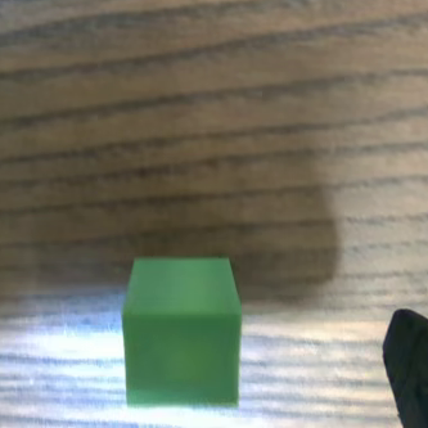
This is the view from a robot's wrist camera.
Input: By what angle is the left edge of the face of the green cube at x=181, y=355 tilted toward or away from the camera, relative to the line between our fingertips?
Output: 4° toward
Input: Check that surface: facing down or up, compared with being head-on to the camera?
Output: Down
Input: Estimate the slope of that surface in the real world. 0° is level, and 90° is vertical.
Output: 0°
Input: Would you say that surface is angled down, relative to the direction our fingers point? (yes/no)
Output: No
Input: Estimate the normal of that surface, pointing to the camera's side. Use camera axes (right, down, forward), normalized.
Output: x=0.08, y=0.28, z=-0.96
